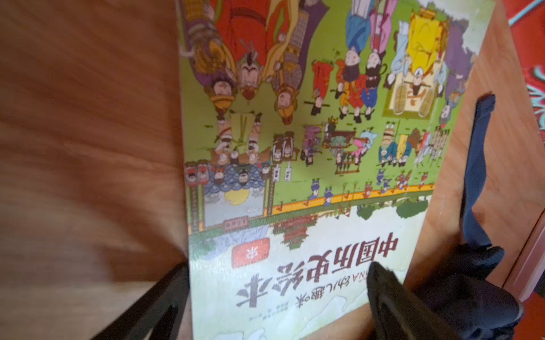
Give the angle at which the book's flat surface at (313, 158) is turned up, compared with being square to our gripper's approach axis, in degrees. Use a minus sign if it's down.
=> 7
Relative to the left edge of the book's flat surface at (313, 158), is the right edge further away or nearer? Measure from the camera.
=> further away
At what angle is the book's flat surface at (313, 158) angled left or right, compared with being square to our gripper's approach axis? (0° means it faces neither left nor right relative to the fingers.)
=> right by 24°
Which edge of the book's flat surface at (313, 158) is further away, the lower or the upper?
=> the lower edge
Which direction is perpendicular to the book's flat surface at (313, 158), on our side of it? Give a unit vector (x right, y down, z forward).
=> (0.40, 0.33, -0.86)
